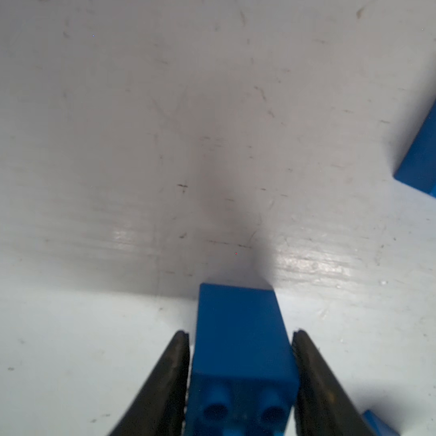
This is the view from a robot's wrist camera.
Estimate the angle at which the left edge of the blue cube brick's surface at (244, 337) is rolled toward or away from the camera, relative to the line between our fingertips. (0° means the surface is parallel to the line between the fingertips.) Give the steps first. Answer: Normal (right, down, forward): [0.10, -0.94, -0.34]
Line between the fingertips: [1.00, 0.00, -0.08]
Result: Toward by 7 deg
